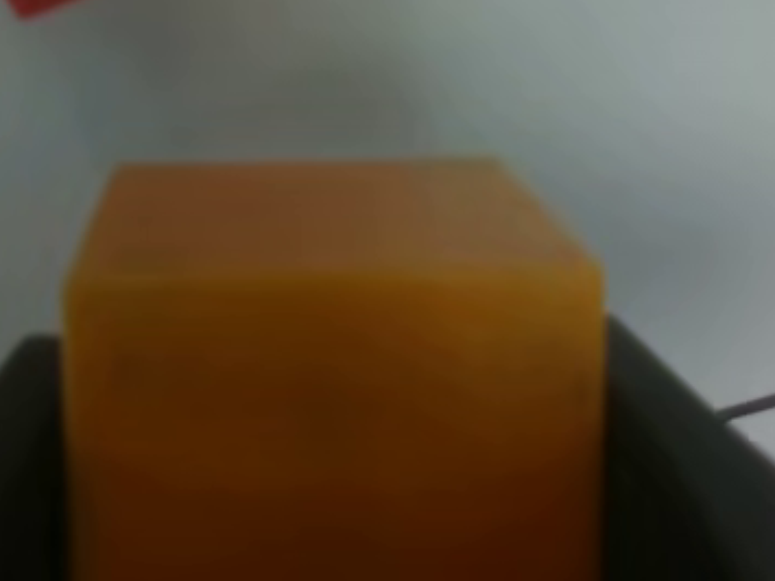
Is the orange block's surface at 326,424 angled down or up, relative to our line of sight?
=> down
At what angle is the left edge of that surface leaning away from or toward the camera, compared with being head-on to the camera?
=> toward the camera by 5 deg
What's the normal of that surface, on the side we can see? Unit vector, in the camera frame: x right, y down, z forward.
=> x=0.13, y=0.31, z=-0.94
